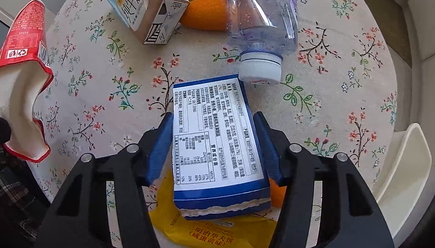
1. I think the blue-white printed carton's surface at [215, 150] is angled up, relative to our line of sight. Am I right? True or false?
True
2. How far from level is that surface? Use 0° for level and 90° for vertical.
29 deg
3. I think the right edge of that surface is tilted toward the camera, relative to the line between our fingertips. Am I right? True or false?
True
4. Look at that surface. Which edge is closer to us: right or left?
Right
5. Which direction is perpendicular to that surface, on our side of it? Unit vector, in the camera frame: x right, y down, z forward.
x=-0.13, y=-0.45, z=-0.88
